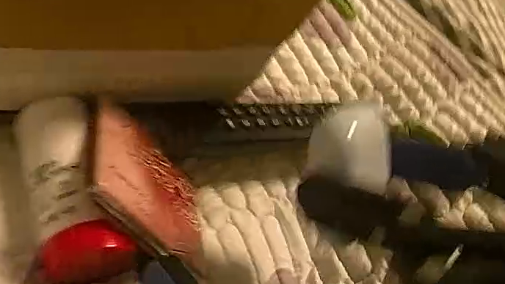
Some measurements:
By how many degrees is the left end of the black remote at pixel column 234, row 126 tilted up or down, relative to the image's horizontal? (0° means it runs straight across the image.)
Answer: 4° down
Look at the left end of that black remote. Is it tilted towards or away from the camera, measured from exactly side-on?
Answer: Towards the camera
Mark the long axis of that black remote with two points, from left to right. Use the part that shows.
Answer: column 127, row 133 and column 340, row 118
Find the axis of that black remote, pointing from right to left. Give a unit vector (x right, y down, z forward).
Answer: [-0.88, 0.07, -0.48]
